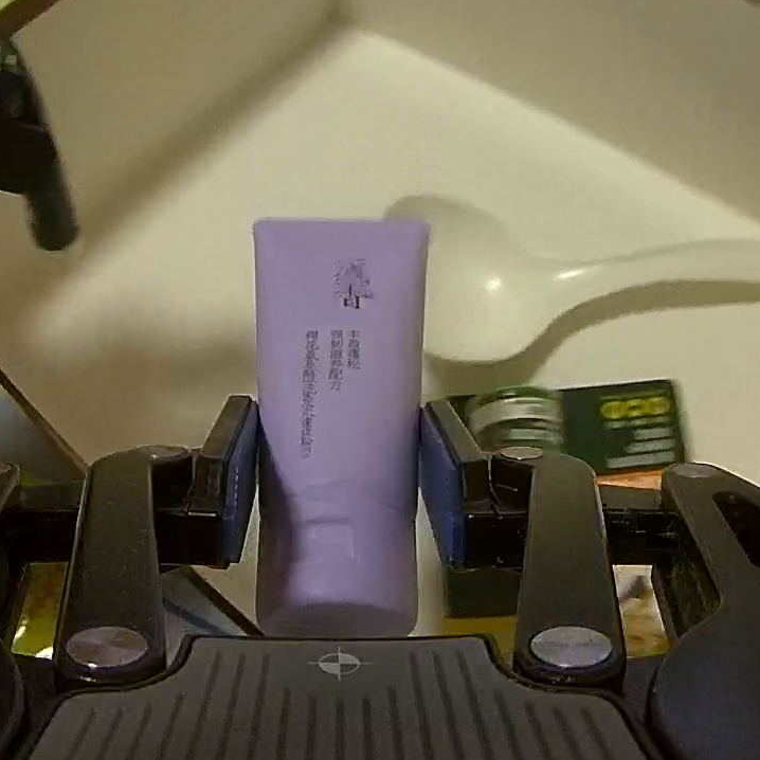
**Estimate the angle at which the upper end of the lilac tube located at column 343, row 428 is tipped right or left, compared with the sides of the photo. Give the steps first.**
Ends: upper column 348, row 218; lower column 338, row 636
Result: Right by 1°.

